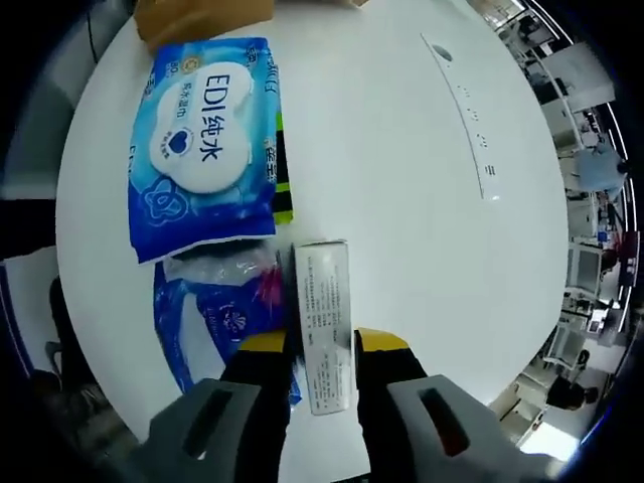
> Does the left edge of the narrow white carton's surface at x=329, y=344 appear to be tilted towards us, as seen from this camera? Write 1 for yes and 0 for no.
1
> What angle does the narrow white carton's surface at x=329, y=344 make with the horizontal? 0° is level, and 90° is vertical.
3°
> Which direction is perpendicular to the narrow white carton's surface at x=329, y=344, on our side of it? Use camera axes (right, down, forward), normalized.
(0.23, 0.01, -0.97)
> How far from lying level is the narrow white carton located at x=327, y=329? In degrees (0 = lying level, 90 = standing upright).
1°
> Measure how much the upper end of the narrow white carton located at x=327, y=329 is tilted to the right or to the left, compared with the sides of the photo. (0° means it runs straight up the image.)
2° left
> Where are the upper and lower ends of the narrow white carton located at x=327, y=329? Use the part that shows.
x=324, y=242 and x=330, y=414
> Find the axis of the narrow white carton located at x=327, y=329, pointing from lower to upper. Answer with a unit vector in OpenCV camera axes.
(-0.04, -1.00, -0.02)
